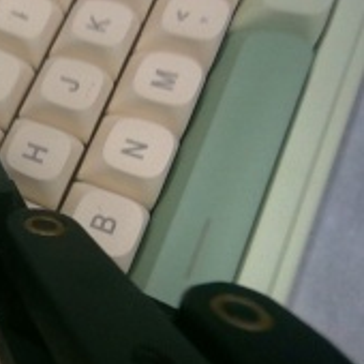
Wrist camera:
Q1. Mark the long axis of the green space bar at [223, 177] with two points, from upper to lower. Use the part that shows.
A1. [281, 33] and [171, 304]

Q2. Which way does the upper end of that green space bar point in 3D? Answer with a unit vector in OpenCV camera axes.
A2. (0.31, -0.84, 0.45)

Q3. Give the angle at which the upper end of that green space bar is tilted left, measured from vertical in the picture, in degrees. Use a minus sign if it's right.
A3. -22

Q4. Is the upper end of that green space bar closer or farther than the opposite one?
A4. farther

